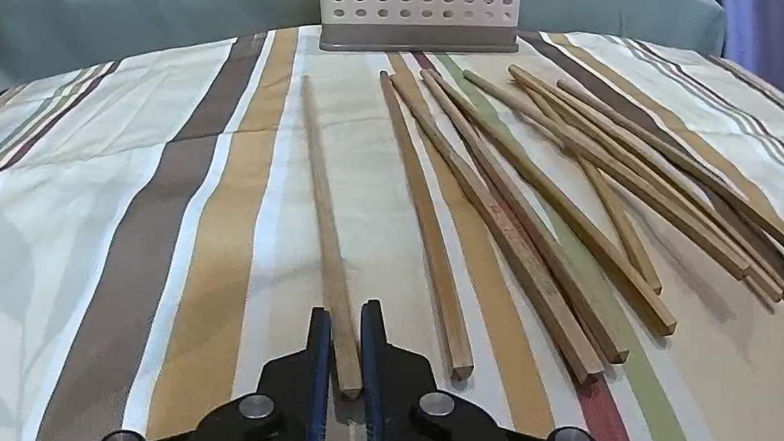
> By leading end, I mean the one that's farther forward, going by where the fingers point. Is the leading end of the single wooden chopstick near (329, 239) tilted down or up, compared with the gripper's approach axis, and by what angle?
up by 21 degrees
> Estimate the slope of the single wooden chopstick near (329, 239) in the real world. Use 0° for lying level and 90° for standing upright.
1 degree
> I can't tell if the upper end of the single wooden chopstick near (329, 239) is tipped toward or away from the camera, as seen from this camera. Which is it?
away from the camera
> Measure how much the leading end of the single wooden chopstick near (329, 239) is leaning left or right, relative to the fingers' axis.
left by 7 degrees
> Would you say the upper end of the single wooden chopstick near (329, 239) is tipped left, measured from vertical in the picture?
yep
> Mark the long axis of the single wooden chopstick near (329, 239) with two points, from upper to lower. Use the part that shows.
(305, 77) and (356, 400)
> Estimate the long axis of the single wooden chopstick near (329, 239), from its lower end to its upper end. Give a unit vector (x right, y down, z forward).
(-0.21, -0.60, 0.77)
